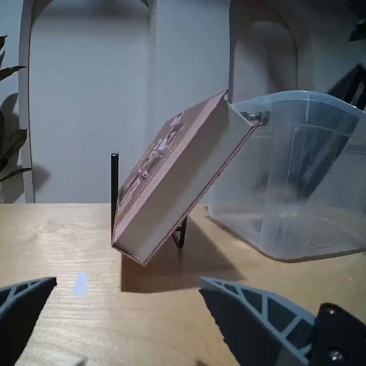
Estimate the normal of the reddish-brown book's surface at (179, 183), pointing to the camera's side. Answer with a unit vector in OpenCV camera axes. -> (0.22, 0.16, -0.96)
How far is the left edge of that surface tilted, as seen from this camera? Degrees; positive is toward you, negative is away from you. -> 12
